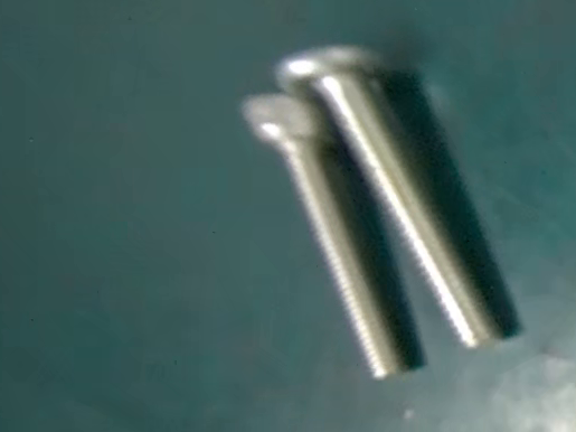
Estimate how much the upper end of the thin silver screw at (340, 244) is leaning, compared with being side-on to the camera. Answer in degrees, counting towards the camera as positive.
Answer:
-7
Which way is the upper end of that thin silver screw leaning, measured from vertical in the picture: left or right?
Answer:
left
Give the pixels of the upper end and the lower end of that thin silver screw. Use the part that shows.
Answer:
(283, 94) and (391, 376)
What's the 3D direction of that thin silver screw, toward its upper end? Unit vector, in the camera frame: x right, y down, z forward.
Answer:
x=-0.23, y=-0.96, z=0.14
